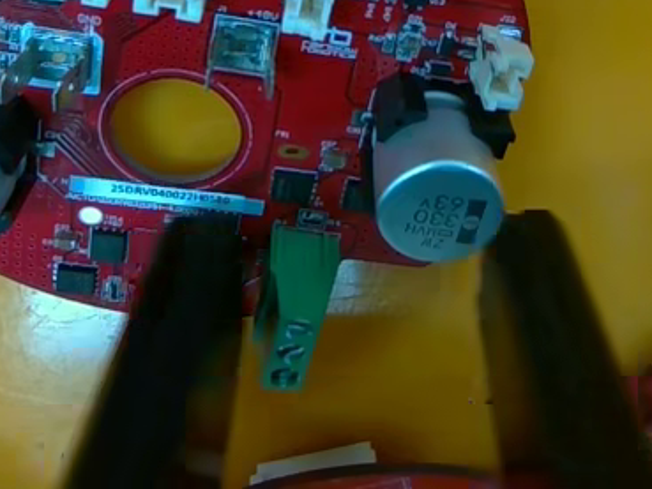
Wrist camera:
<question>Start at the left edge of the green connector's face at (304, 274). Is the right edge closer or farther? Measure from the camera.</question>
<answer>Farther</answer>
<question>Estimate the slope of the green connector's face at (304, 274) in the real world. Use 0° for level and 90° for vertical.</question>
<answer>54 degrees</answer>
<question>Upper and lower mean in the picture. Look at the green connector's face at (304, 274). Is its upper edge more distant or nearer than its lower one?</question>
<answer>More distant</answer>
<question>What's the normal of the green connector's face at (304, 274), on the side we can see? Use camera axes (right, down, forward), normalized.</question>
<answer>[0.20, -0.26, -0.95]</answer>
